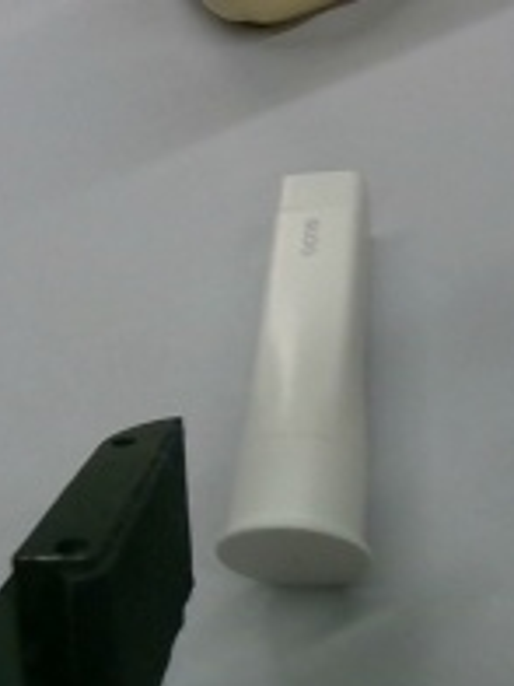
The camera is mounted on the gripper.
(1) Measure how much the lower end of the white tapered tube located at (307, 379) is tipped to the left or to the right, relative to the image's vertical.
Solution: 4° to the left
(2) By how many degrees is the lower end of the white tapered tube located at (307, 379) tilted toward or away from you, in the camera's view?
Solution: 37° toward me
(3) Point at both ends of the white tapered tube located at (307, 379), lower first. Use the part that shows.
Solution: (294, 583) and (321, 170)
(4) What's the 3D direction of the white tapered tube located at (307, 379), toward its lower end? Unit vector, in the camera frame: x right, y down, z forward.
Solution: [-0.09, 0.80, -0.60]
